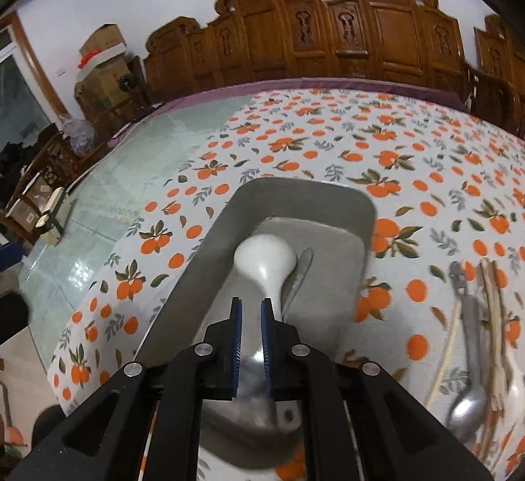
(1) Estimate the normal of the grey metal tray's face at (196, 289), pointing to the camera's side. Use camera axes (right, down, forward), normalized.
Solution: [0.88, 0.18, -0.44]
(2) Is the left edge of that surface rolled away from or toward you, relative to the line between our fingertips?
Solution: Toward
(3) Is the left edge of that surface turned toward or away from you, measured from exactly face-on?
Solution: Toward
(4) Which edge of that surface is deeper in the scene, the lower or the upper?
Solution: Lower
